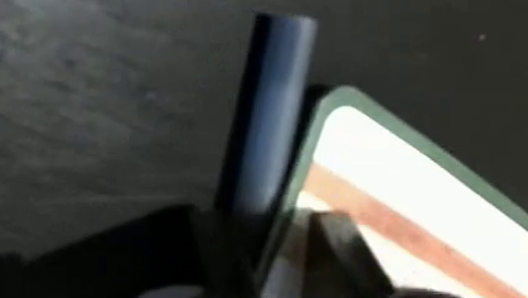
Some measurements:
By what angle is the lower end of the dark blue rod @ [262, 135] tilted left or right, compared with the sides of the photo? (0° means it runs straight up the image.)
13° left.
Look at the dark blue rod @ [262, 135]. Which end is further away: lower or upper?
Lower.
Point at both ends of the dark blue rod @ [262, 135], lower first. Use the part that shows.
[235, 254] and [289, 13]
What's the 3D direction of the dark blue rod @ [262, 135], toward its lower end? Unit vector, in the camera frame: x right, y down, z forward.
(-0.21, 0.96, 0.20)
